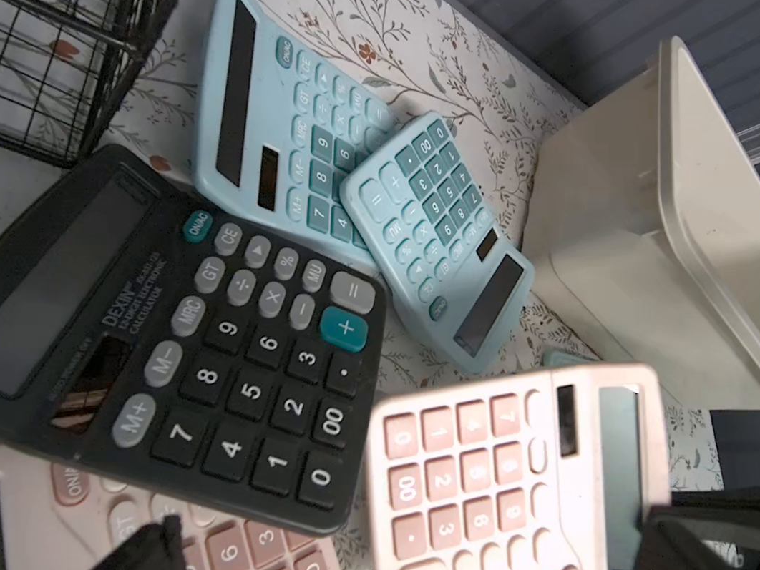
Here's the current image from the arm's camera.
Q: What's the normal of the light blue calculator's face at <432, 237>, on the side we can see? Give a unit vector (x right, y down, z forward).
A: [0.65, -0.16, -0.74]
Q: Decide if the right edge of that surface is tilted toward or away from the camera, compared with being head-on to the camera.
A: away from the camera
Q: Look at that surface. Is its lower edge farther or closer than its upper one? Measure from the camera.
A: closer
